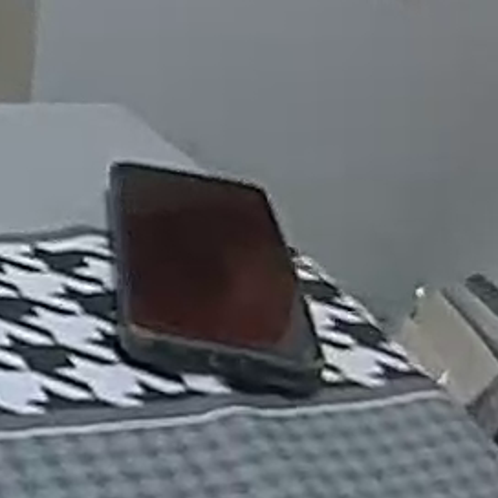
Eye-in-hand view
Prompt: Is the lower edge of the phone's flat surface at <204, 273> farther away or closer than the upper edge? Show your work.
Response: Normal (right, down, forward): [0.22, -0.89, -0.41]
Result: closer

